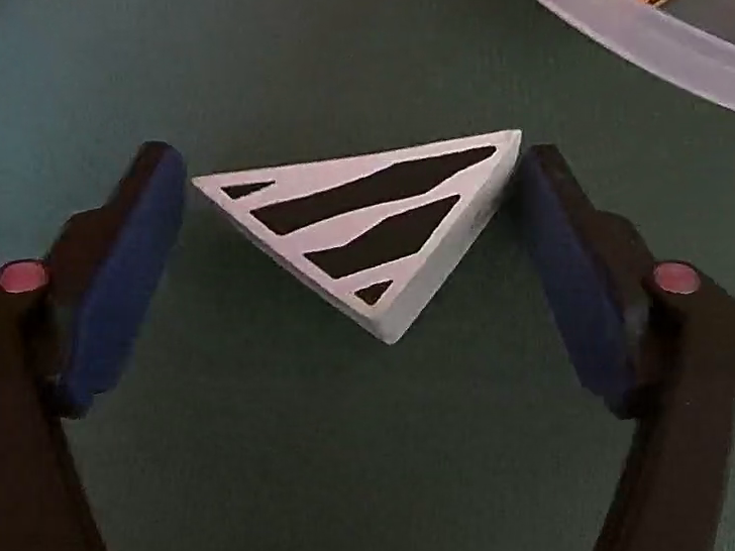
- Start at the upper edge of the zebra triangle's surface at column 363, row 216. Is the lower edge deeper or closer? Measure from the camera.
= closer
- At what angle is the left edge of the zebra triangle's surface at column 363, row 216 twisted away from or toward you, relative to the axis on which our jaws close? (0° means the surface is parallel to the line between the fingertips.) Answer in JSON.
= {"direction": "away", "degrees": 7}
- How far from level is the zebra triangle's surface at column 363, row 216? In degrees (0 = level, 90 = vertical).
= 3°
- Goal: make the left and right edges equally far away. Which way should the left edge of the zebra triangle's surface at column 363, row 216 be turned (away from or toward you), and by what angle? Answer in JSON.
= {"turn": "toward", "degrees": 6}
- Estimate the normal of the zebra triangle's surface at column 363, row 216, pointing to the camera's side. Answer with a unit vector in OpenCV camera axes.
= [-0.09, -0.29, -0.95]
